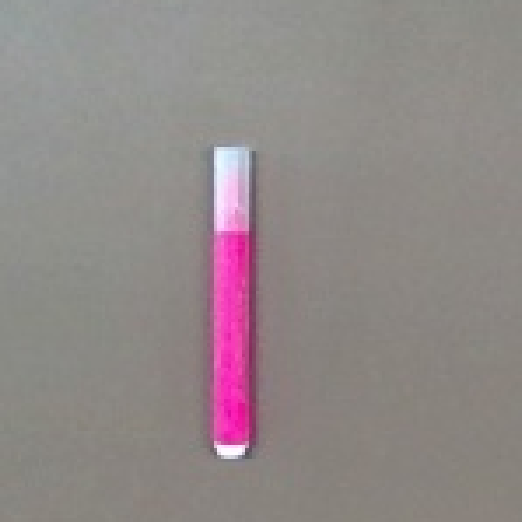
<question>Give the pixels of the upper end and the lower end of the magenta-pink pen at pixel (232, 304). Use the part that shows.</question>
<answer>(234, 148) and (230, 457)</answer>
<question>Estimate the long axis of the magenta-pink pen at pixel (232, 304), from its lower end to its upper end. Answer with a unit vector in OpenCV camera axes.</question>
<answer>(0.02, -1.00, -0.04)</answer>
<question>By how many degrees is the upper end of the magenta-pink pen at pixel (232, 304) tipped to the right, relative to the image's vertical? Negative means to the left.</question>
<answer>1</answer>
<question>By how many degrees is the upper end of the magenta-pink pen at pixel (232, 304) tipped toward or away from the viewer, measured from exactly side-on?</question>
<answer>4° toward</answer>
